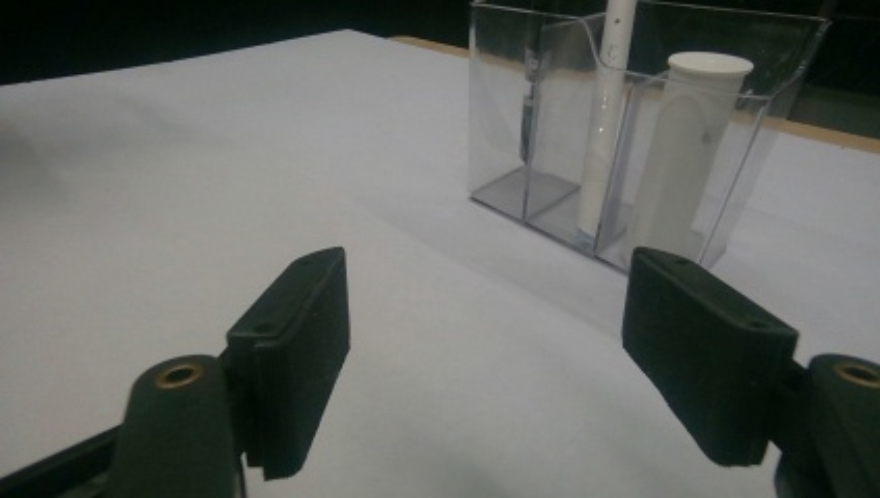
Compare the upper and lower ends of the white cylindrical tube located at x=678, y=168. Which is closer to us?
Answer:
upper
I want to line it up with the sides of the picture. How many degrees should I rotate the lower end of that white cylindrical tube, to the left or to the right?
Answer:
turn it right by 17 degrees
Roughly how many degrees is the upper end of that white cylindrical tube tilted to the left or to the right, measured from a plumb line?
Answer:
left by 2 degrees
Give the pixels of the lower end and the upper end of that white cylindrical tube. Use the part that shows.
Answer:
x=647, y=269 and x=713, y=53
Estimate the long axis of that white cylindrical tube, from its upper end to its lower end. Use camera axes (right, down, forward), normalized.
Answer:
(0.02, 0.82, 0.58)
